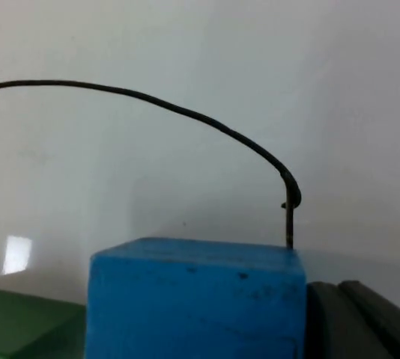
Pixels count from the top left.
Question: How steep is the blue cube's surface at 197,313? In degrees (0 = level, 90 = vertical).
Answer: 2 degrees.

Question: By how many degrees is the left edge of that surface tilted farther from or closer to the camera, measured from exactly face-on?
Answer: Farther from the camera by 8 degrees.

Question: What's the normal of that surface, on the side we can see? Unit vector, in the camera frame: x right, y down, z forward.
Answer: x=-0.13, y=-0.03, z=-0.99

